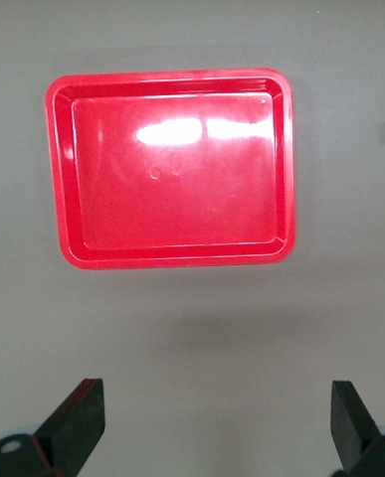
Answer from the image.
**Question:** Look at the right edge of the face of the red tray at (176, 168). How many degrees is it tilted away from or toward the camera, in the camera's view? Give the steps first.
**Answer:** Normal (right, down, forward): x=-0.11, y=0.14, z=-0.98
Result: 9° toward the camera.

